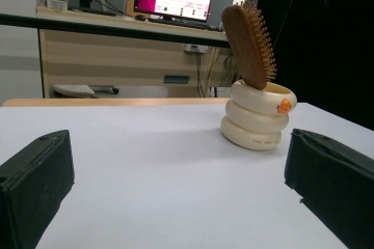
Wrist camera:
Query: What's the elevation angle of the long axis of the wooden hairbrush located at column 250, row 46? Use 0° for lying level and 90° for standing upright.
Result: 53 degrees.
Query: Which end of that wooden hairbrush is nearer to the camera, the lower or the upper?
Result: The upper end.
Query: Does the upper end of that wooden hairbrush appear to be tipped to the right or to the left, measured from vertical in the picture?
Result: Left.
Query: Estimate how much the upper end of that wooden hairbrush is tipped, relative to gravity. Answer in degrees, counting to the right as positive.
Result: -36
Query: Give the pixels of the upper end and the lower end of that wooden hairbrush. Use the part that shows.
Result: column 233, row 3 and column 265, row 87
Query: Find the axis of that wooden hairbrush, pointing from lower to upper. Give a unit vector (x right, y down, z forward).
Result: (-0.42, -0.83, -0.37)
